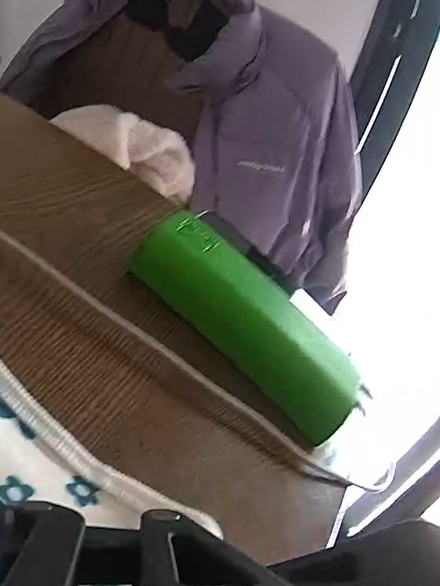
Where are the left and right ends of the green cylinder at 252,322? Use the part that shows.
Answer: 147,232 and 347,419
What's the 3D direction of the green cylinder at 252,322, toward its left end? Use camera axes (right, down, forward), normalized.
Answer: [-0.77, -0.62, 0.11]
